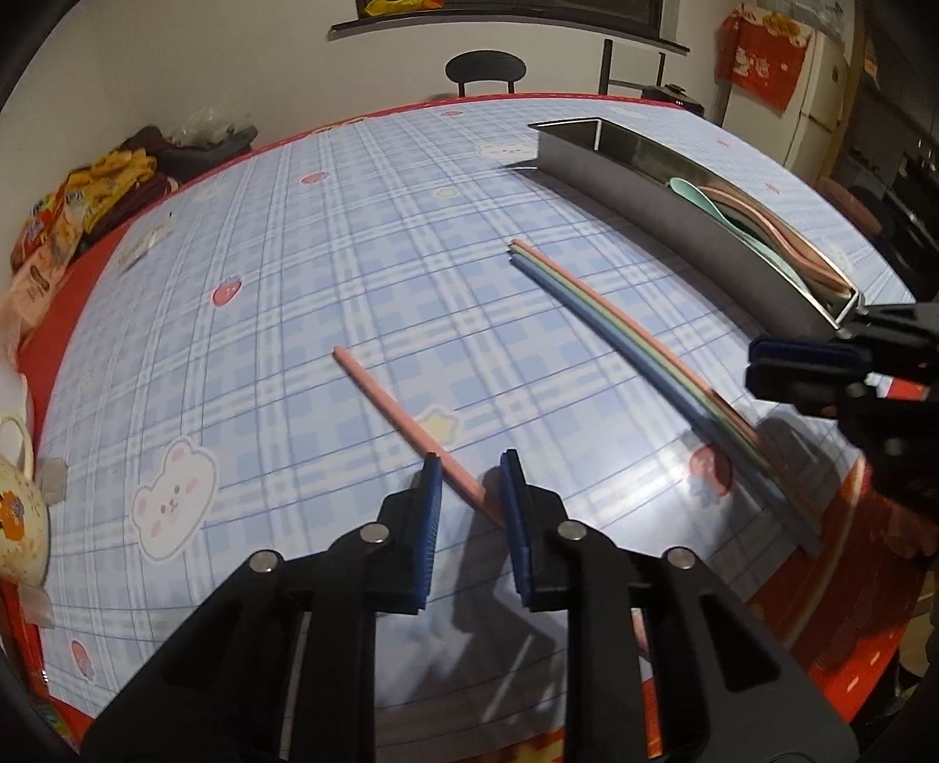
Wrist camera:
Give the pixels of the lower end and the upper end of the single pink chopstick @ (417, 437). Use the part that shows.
(506, 522) and (333, 348)
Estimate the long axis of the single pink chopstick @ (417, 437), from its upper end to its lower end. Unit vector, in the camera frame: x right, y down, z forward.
(0.70, 0.58, -0.41)
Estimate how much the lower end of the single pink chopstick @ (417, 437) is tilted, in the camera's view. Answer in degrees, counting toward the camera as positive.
27
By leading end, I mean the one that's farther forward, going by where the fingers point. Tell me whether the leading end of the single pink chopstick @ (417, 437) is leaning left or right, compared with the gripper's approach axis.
Left.
